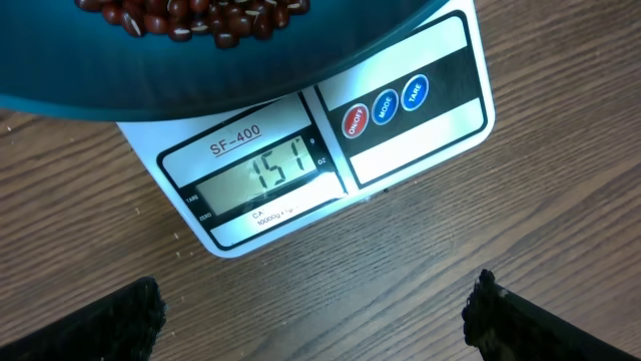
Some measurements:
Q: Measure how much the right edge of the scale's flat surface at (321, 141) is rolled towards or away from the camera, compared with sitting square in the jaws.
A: 9 degrees away from the camera
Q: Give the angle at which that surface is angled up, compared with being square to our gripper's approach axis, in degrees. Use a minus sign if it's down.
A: 3
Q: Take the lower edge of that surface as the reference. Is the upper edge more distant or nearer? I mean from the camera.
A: nearer
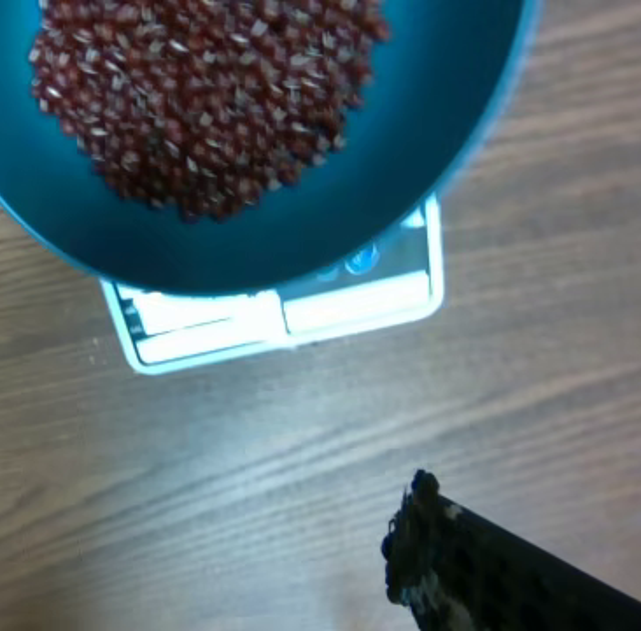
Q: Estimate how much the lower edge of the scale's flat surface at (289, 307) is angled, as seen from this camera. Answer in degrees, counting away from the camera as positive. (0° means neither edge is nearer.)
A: 24
